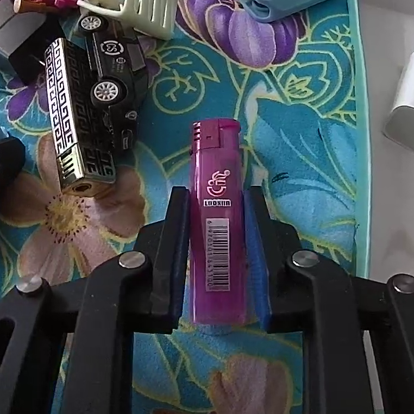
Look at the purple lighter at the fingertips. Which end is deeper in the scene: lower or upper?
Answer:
The upper end
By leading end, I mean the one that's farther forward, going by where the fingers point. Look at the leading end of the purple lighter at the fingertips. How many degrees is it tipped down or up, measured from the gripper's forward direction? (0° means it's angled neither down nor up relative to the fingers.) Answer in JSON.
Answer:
{"direction": "up", "degrees": 44}
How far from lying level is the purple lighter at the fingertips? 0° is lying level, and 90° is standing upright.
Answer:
0 degrees
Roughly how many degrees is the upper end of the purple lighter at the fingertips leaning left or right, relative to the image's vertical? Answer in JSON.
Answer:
{"direction": "left", "degrees": 1}
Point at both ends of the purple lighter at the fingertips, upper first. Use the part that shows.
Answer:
(216, 118) and (219, 325)
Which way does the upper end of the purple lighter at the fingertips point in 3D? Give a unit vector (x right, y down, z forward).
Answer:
x=-0.01, y=-0.97, z=0.25
